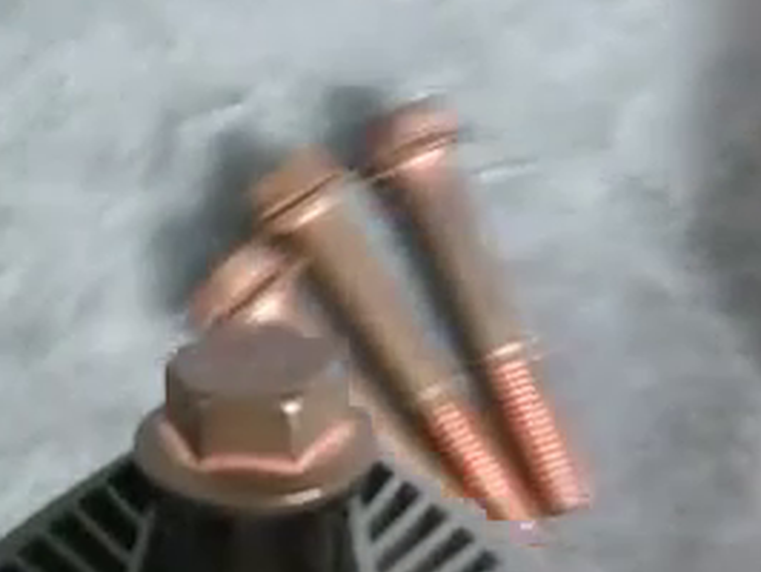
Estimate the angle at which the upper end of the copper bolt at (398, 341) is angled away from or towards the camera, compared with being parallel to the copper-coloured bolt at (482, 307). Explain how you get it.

Ends: upper (280, 163); lower (519, 526)
Axis, lower to upper (right, down, forward): [-0.55, -0.83, -0.04]
Other ends: upper (397, 109); lower (569, 510)
Other axis, lower to upper: [-0.38, -0.92, 0.11]
Result: 8° towards the camera

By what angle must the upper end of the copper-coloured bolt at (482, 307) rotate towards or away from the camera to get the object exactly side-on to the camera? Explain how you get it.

Ends: upper (397, 109); lower (569, 510)
Axis, lower to upper (right, down, forward): [-0.38, -0.92, 0.11]
Result: turn it 4° towards the camera

